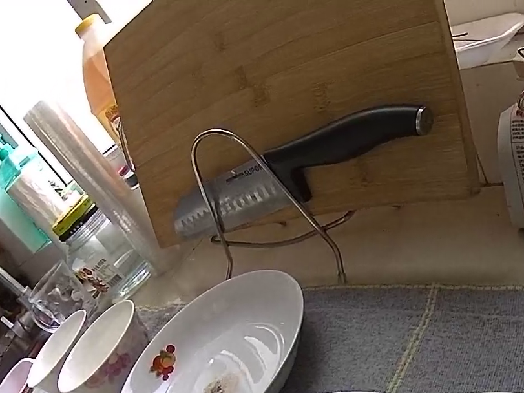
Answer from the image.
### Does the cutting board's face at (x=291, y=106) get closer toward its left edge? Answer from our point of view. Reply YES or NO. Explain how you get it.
Normal (right, down, forward): x=-0.69, y=0.23, z=-0.68
Result: NO

